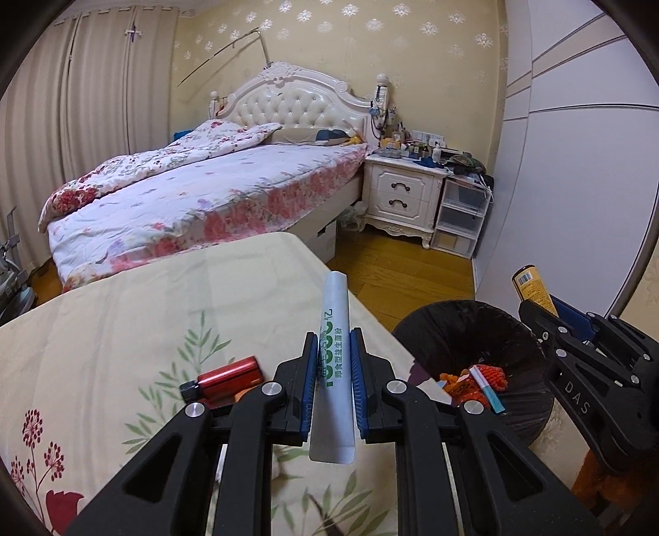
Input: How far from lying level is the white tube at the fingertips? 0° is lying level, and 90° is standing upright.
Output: 11°.
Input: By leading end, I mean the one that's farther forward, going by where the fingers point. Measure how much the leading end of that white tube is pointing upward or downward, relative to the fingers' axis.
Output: Up by 33°.
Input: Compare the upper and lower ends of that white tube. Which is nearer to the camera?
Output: Lower.
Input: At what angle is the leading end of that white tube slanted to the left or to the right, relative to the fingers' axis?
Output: Right by 1°.
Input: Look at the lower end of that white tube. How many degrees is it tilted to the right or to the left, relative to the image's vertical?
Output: Left by 1°.
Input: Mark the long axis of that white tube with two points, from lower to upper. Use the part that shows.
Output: (x=333, y=464) and (x=335, y=271)
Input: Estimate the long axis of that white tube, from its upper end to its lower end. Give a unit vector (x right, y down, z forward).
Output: x=-0.02, y=0.72, z=-0.69
